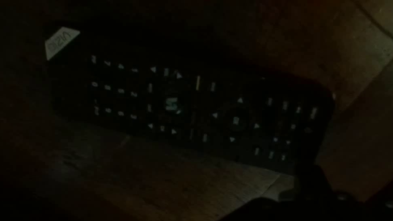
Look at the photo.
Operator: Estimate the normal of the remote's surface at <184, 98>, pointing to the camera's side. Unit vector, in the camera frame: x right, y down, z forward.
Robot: (-0.27, 0.37, -0.89)
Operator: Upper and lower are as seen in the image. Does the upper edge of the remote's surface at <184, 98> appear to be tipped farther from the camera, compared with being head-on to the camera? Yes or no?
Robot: no
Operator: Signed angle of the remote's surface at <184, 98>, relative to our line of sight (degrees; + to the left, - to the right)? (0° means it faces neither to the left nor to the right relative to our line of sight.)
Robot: 19
